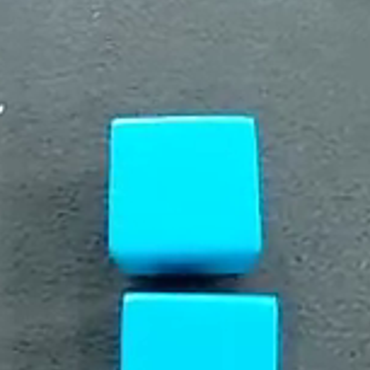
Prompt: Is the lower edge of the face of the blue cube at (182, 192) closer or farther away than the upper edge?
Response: closer

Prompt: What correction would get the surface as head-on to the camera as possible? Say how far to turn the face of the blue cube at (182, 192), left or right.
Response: turn it right by 2 degrees

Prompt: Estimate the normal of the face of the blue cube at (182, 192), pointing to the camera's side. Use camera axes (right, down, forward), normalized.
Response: (-0.02, -0.32, -0.95)

